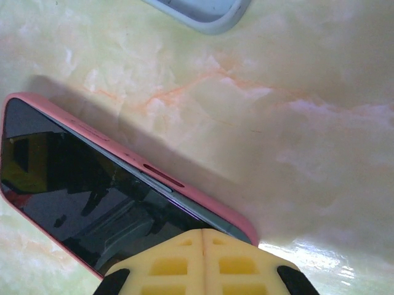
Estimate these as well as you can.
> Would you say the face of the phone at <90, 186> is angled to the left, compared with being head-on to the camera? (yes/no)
yes
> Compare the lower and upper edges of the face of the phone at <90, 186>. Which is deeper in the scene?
lower
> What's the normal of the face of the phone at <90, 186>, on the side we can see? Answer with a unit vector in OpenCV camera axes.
x=-0.35, y=0.18, z=-0.92
